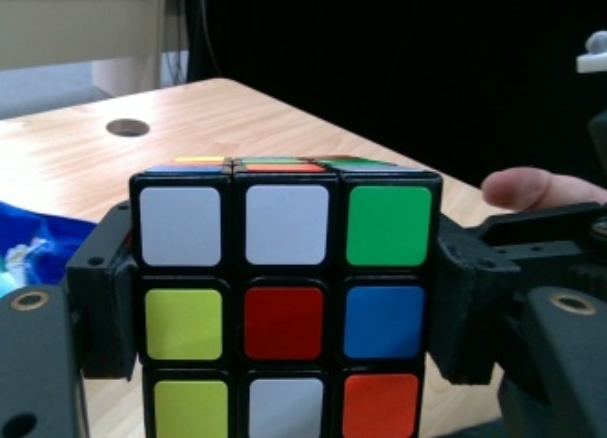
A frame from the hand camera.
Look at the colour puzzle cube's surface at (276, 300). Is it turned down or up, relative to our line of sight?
Down

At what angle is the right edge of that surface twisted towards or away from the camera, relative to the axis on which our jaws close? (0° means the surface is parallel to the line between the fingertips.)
4 deg towards the camera

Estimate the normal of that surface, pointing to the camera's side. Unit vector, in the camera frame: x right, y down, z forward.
[0.12, 0.14, -0.98]

